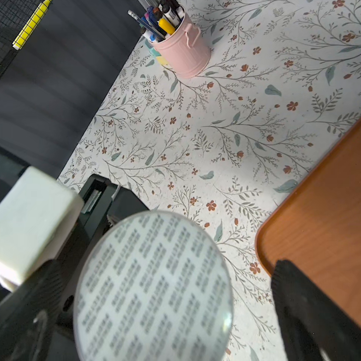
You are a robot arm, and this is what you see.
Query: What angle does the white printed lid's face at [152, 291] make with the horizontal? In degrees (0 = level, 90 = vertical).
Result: 34°
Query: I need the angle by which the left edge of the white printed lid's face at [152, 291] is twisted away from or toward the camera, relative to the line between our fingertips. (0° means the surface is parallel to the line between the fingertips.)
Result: 0°
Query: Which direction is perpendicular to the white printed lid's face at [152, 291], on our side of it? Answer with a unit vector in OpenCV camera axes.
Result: (0.03, -0.40, -0.92)
